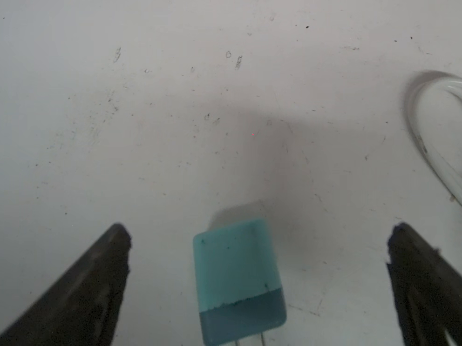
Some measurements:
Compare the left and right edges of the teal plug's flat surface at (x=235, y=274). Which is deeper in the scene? Left
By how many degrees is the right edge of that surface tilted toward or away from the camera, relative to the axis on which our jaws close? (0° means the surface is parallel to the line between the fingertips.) Toward by 6 deg
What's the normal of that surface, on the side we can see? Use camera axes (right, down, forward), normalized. x=-0.16, y=-0.22, z=-0.96
